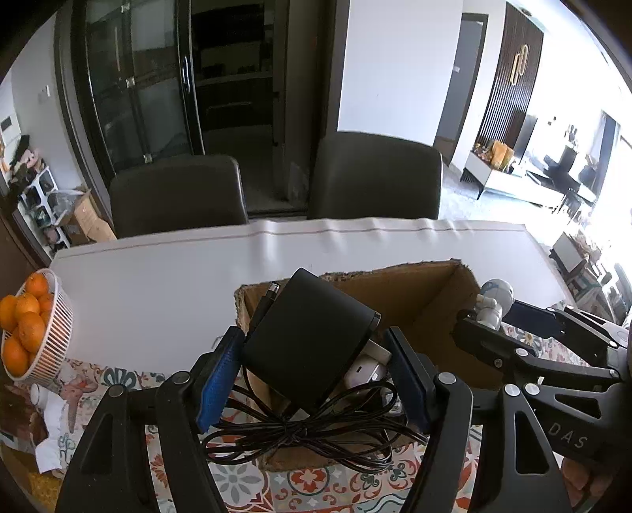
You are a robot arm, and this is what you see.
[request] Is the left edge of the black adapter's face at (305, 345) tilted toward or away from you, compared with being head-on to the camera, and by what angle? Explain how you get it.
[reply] Normal (right, down, forward): (-0.08, -0.28, -0.96)
Result: 7° away from me
